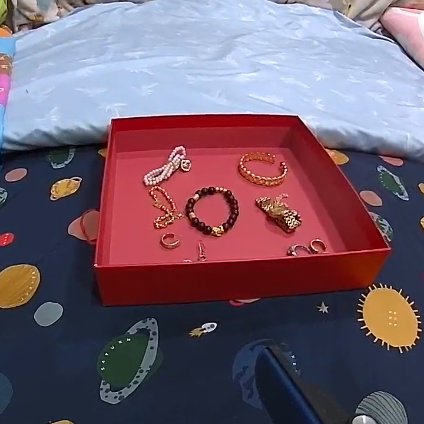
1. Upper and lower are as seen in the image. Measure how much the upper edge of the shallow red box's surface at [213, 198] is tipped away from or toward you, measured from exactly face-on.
Away by 51 degrees.
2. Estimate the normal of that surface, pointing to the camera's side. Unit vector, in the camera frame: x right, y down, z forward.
(0.08, -0.75, -0.65)
